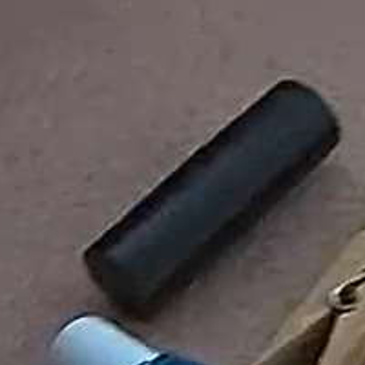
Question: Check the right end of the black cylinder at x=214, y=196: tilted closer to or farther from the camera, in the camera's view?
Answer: farther from the camera

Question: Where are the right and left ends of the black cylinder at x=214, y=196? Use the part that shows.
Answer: x=323, y=98 and x=107, y=295

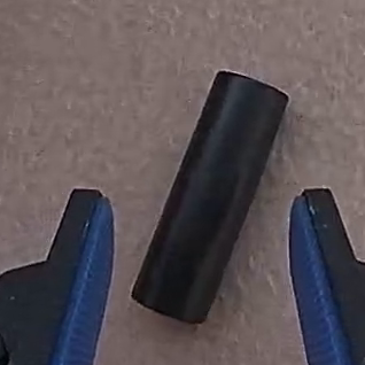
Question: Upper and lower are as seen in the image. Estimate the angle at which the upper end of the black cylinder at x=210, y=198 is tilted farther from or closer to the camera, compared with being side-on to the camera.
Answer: 4° closer to the camera

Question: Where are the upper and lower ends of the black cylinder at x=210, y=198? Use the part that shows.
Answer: x=255, y=79 and x=164, y=316

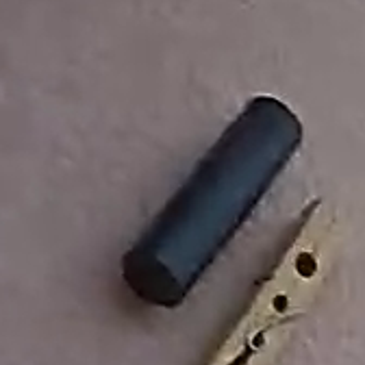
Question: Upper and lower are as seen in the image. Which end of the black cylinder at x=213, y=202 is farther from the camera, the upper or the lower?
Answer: the upper end

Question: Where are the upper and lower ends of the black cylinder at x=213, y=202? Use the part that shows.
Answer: x=285, y=105 and x=137, y=295

